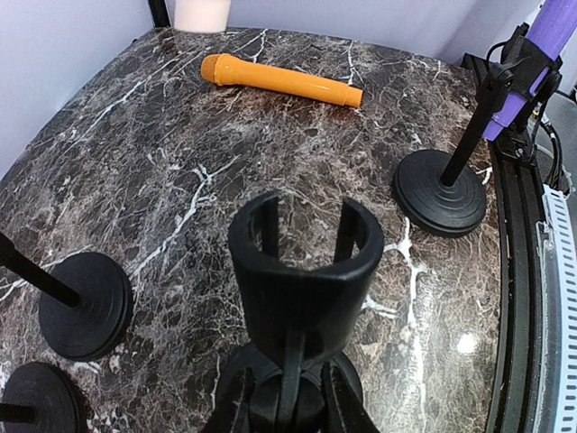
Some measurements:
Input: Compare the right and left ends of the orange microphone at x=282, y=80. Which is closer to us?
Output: Right
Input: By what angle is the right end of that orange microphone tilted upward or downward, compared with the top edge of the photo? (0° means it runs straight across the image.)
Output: Down by 11°
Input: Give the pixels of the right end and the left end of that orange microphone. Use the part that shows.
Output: x=361, y=99 and x=201, y=67
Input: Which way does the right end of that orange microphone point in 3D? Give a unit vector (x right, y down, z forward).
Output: [0.95, 0.29, -0.13]
